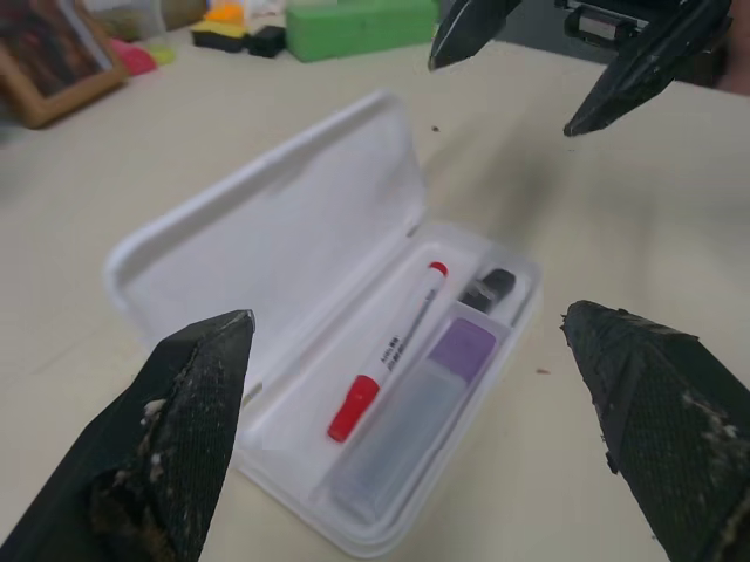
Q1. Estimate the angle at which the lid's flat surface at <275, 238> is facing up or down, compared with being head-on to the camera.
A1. Down by 7°

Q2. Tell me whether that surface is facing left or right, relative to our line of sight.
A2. Right

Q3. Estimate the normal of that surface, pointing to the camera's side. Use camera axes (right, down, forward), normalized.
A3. [0.77, 0.16, -0.62]

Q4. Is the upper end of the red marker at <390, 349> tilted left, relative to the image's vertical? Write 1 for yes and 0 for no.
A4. 0

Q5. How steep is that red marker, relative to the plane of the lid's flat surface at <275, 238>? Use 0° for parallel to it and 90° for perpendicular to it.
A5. 10°

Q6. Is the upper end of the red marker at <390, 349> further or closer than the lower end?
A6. Further

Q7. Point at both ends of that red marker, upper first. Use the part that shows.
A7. <442, 263> and <334, 439>

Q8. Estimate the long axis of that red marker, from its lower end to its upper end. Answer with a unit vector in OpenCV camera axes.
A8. [0.44, -0.58, 0.69]

